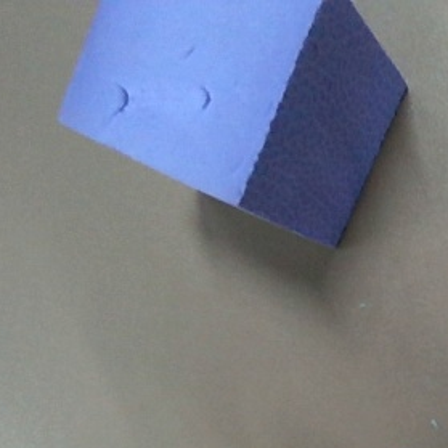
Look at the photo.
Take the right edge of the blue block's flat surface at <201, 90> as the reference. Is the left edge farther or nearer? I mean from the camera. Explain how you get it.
Normal (right, down, forward): (-0.54, -0.19, -0.82)
Result: Farther.
